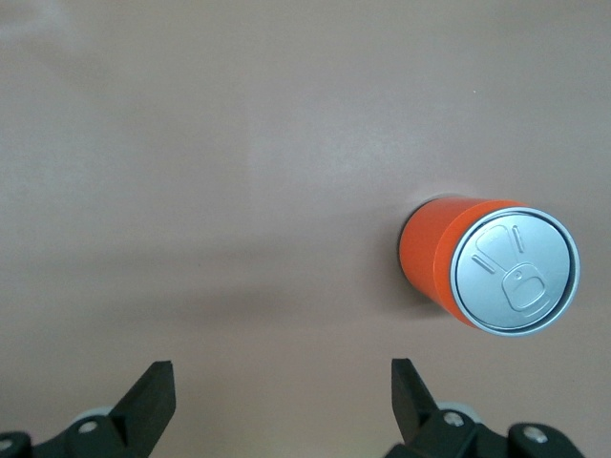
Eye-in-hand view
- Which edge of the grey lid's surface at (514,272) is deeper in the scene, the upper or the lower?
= lower
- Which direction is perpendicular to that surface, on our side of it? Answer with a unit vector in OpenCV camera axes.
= (0.02, 0.10, -0.99)
